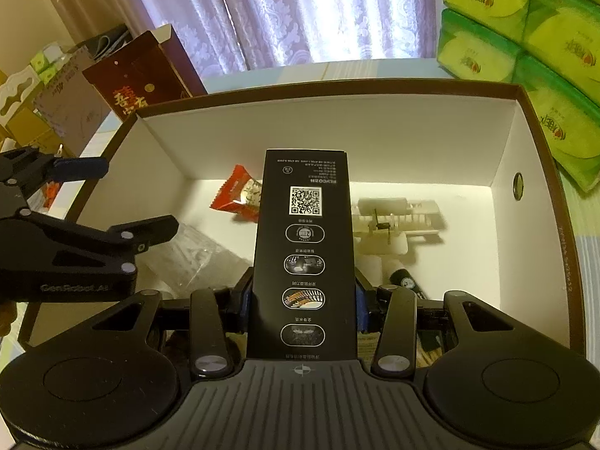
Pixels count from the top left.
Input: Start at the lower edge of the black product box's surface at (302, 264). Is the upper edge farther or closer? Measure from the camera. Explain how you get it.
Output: Normal (right, down, forward): [-0.01, -0.49, -0.87]
Result: farther
